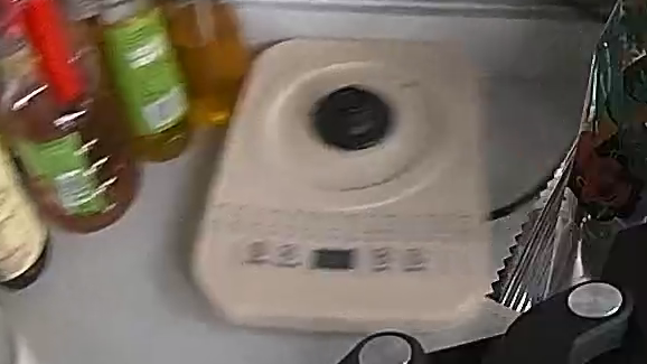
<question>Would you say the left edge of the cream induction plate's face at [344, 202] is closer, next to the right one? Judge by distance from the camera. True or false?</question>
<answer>False.</answer>
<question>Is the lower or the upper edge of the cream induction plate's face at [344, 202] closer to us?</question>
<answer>The lower edge.</answer>
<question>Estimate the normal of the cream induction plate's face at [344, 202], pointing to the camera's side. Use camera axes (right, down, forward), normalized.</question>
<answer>x=-0.17, y=-0.66, z=-0.73</answer>
